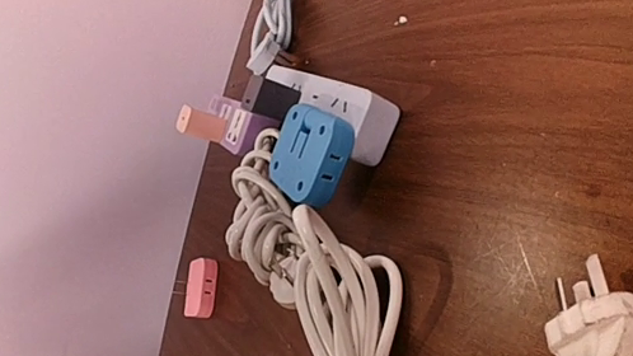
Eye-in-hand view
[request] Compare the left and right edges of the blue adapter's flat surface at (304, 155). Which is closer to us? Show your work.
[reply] Normal (right, down, forward): x=-0.81, y=-0.24, z=-0.53
Result: Right
